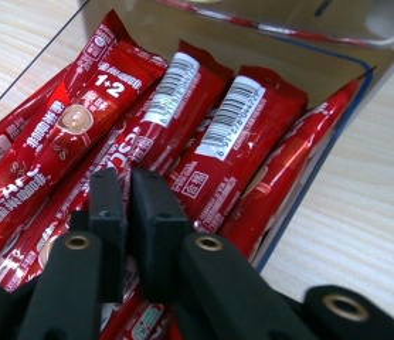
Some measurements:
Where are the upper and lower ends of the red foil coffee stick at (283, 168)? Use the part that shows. (350, 77) and (228, 244)
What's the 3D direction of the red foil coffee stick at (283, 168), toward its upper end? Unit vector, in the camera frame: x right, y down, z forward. (0.56, -0.76, 0.34)
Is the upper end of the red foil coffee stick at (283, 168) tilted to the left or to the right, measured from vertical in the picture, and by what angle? right by 36°
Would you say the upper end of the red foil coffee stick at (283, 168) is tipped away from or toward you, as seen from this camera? away
